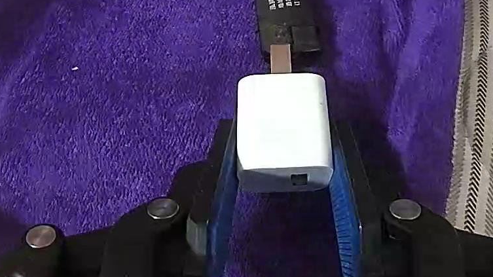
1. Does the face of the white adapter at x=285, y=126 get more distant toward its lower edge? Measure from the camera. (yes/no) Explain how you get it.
Normal (right, down, forward): (-0.08, -0.34, -0.94)
Result: no
